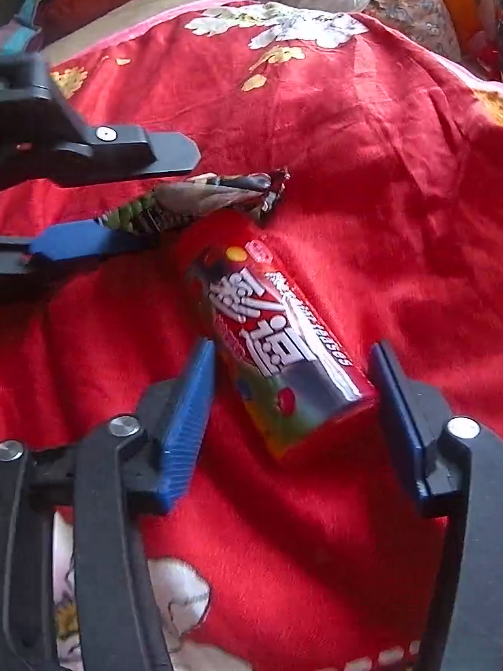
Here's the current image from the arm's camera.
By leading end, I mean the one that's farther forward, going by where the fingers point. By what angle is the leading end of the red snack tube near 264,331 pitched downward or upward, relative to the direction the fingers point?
30° upward

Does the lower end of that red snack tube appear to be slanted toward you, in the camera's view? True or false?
true

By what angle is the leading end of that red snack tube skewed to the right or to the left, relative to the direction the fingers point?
29° to the left

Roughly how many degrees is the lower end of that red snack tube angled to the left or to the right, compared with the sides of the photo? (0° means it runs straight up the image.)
28° to the right

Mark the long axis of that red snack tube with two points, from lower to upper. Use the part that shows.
326,444 and 206,216

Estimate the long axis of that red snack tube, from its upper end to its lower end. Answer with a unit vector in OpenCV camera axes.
x=0.37, y=0.76, z=-0.53

